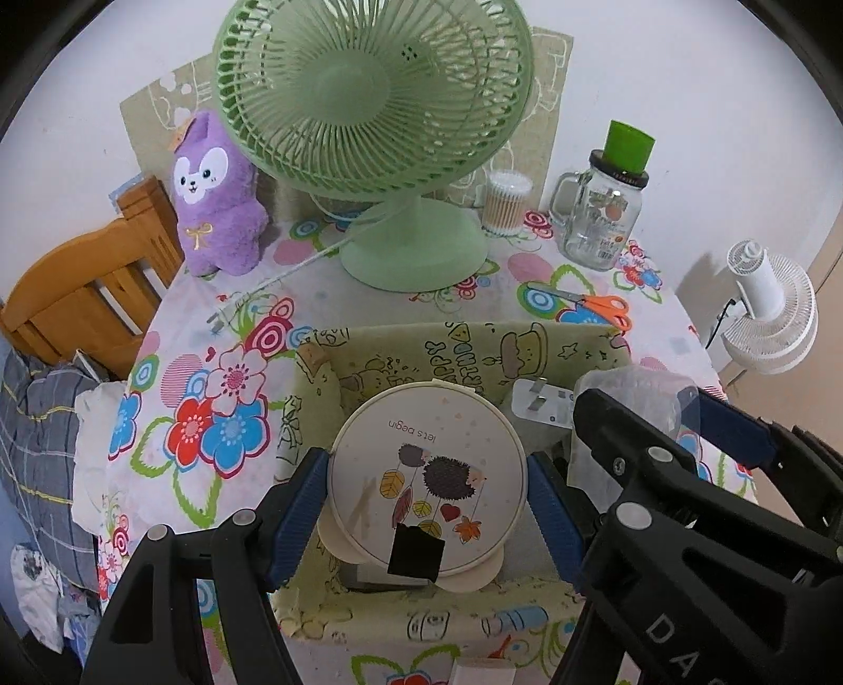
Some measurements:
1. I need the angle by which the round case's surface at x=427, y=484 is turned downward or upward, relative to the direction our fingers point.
39° up
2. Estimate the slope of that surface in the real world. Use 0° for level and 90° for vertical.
8°
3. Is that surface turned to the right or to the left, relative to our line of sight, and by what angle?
0°
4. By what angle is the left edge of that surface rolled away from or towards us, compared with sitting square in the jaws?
1° away
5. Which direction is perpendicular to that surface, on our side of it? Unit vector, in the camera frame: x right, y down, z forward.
x=-0.01, y=-0.48, z=-0.88
